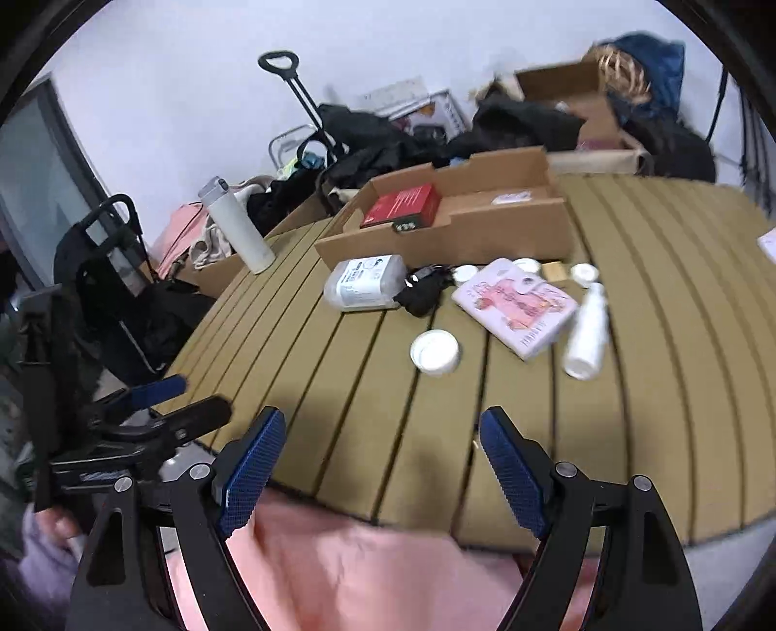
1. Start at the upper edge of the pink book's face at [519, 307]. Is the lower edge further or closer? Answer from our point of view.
Closer.
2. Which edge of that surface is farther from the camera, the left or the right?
Left.
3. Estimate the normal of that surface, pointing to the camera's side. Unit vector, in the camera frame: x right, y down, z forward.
(-0.43, -0.63, -0.65)
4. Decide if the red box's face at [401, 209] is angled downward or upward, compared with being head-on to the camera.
Up.
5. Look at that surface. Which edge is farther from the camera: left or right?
Left.
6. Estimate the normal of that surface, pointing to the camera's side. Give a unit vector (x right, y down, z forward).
(-0.38, -0.67, -0.63)
